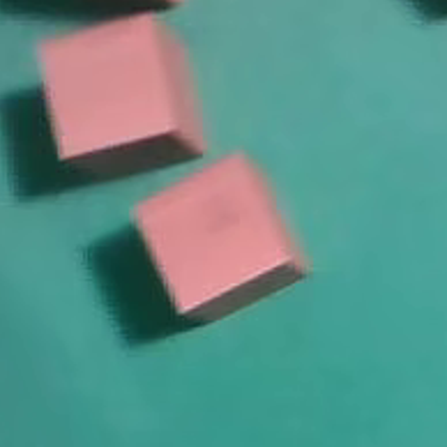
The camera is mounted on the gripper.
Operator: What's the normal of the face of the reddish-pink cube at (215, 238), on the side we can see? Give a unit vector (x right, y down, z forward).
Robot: x=-0.25, y=-0.17, z=-0.96
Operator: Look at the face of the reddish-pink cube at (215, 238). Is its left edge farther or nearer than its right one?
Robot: Farther.
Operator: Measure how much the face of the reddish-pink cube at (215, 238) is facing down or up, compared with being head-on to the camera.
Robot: 9° up.
